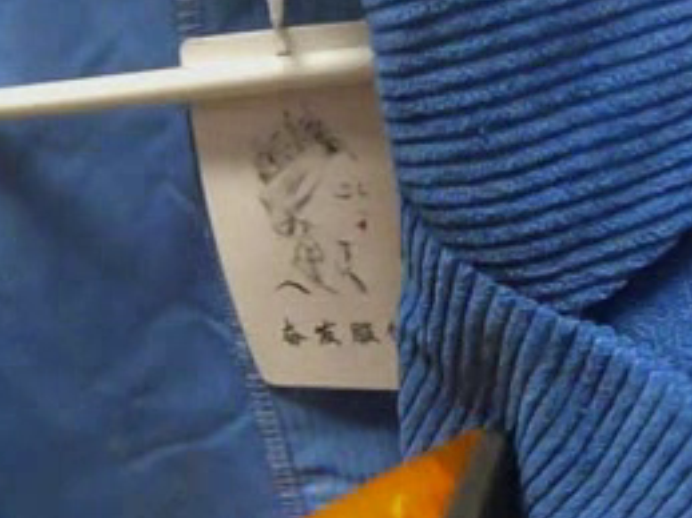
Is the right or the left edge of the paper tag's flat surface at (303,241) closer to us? the right edge
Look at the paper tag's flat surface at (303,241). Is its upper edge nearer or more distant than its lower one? nearer
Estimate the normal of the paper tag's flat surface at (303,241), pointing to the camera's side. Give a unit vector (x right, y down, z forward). (-0.40, 0.39, -0.83)
